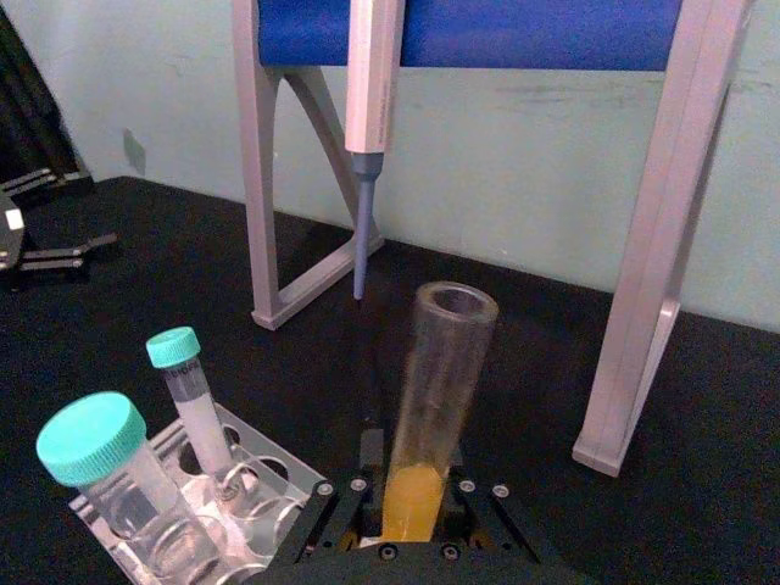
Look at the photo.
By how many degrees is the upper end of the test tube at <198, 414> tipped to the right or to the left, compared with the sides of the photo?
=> 21 deg left
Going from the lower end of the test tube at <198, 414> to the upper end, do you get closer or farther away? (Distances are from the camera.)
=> closer
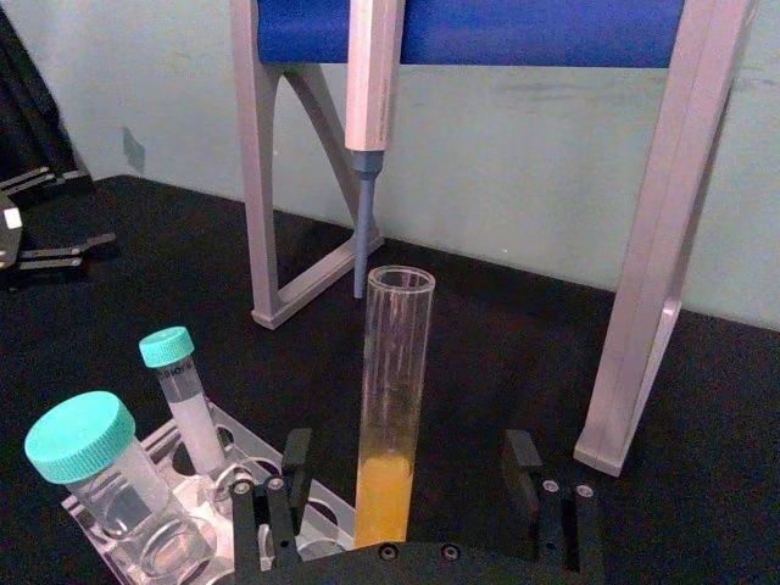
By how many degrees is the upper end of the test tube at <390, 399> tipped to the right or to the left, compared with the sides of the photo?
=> 5 deg right
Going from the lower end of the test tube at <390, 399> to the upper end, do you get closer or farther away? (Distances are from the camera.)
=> closer
